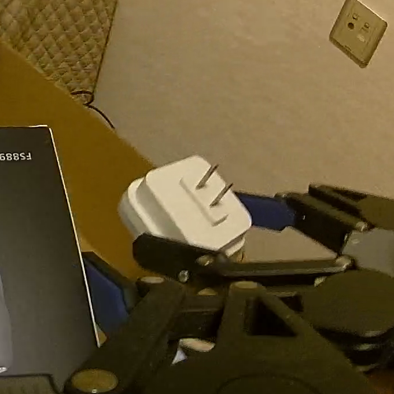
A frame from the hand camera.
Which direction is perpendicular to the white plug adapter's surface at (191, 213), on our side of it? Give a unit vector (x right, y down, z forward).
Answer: (0.42, -0.59, -0.69)
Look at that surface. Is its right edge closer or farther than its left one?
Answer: Farther
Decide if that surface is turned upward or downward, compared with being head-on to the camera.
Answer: Upward
